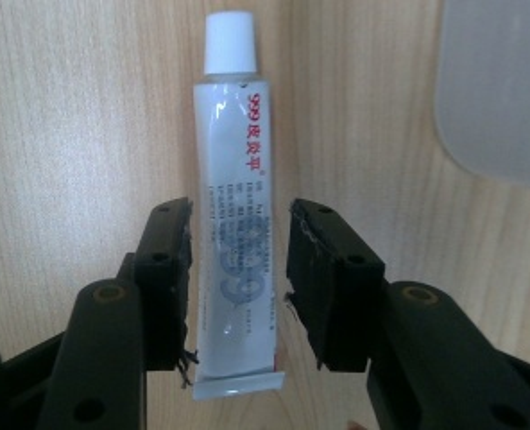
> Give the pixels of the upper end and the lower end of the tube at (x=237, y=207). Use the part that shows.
(x=232, y=11) and (x=240, y=399)
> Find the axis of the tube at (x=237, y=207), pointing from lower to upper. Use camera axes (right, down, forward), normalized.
x=0.00, y=-0.95, z=-0.33
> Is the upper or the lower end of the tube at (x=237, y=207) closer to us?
the upper end
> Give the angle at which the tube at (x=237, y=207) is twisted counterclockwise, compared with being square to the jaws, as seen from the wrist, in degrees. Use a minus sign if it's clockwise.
3
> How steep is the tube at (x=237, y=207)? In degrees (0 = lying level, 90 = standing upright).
4°
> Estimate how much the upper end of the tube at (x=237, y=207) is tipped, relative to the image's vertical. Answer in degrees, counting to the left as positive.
1
